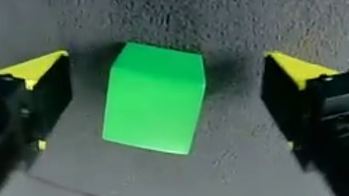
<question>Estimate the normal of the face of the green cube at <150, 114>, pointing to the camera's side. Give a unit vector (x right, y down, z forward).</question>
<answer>(0.01, 0.45, -0.89)</answer>
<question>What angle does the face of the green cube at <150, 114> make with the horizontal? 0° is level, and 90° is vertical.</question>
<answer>4 degrees.</answer>
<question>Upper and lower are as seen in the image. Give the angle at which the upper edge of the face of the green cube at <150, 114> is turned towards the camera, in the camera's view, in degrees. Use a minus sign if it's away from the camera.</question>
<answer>30</answer>
